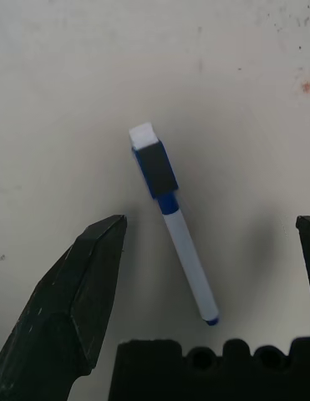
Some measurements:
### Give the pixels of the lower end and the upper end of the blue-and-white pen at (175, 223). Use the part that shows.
(213, 325) and (140, 125)

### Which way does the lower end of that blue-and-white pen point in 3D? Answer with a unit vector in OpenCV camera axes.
[0.33, 0.85, 0.42]

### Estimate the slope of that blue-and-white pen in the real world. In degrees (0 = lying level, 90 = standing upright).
6°.

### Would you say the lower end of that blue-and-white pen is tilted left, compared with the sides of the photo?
Nope.

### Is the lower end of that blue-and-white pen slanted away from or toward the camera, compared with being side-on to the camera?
Away from the camera.

